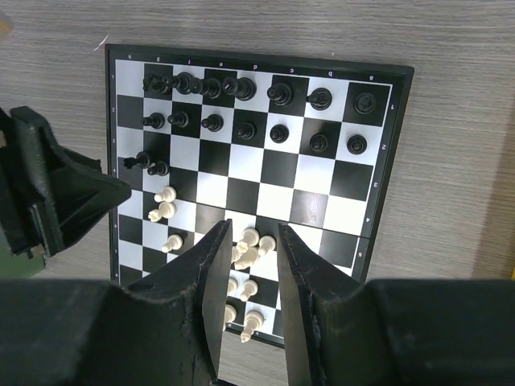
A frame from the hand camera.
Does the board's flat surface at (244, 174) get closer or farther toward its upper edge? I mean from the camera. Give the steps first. Normal (right, down, forward): [-0.29, 0.24, -0.93]
Result: Closer
